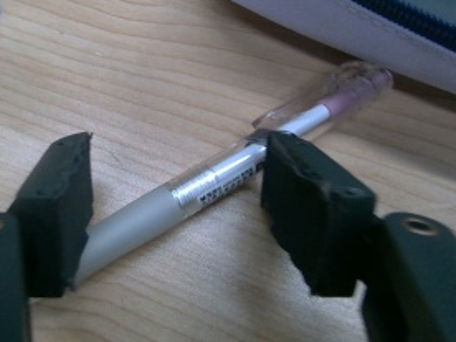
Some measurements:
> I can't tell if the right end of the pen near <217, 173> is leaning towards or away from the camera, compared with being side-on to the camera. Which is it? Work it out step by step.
Ends: right <382, 64>; left <67, 270>
Axis, left to right (right, down, forward): x=0.73, y=-0.50, z=0.47
Result: Away from the camera.
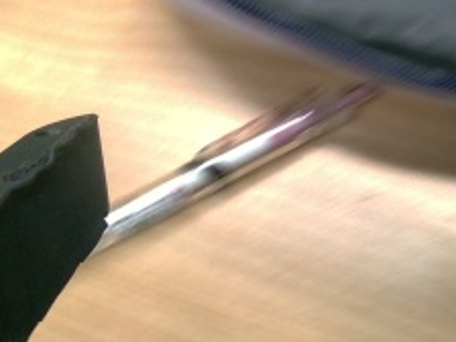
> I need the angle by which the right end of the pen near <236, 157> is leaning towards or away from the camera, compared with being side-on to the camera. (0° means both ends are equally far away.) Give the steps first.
Ends: right <372, 80>; left <84, 243>
Axis, left to right (right, down, forward): x=0.87, y=-0.49, z=0.04
Result: Away from the camera by 5°.
